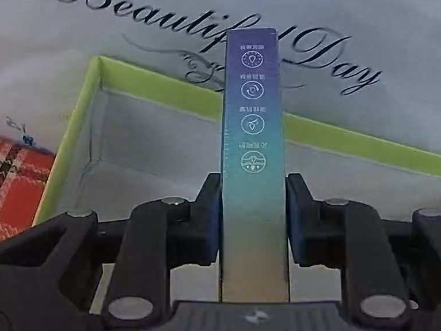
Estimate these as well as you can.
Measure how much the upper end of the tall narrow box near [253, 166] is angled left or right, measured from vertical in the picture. 0°
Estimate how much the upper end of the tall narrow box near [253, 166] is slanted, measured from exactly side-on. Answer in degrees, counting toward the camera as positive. -28
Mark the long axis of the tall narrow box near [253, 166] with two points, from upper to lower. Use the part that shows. [252, 28] and [254, 302]
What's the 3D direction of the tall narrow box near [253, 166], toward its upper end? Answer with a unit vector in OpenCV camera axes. [0.03, -0.91, 0.42]
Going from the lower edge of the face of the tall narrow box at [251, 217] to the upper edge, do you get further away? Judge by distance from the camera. Yep
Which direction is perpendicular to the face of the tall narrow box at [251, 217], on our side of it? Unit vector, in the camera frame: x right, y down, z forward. [-0.06, -0.44, -0.90]
